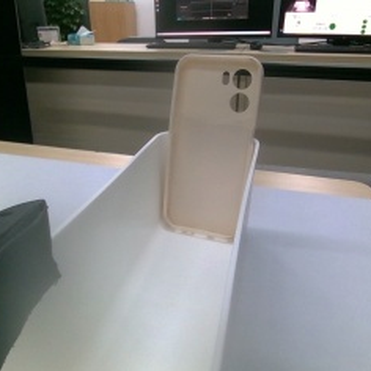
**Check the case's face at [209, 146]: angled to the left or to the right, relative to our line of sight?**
left

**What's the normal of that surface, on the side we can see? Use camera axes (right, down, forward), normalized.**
(-0.28, 0.13, -0.95)

